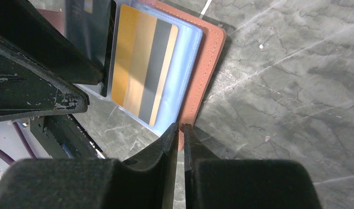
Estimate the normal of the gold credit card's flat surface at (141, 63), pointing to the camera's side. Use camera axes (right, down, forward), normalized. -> x=-0.53, y=0.28, z=-0.80
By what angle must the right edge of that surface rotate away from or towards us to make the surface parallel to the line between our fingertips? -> Turn it 28 degrees away from us
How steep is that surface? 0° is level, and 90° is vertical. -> 2 degrees
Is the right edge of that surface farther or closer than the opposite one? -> Closer
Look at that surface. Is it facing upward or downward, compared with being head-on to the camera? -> Downward
